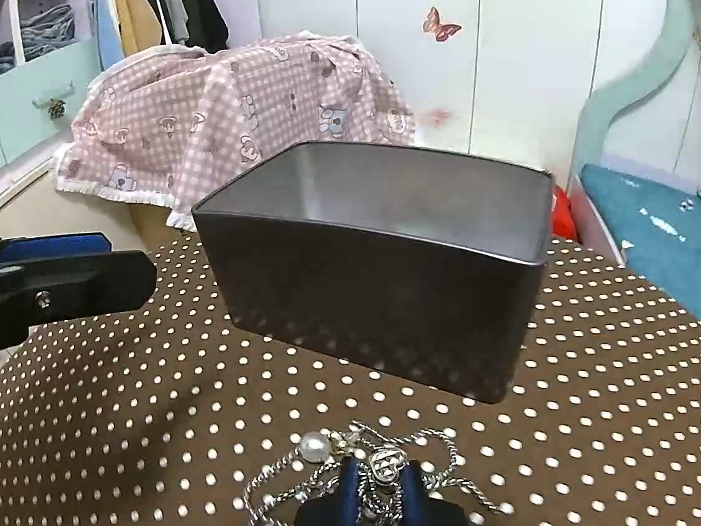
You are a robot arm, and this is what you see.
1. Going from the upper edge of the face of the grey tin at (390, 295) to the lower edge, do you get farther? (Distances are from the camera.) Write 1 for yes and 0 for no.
1
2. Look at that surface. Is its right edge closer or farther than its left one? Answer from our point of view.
Closer.
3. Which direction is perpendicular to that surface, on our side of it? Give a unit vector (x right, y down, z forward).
x=-0.44, y=0.53, z=-0.72
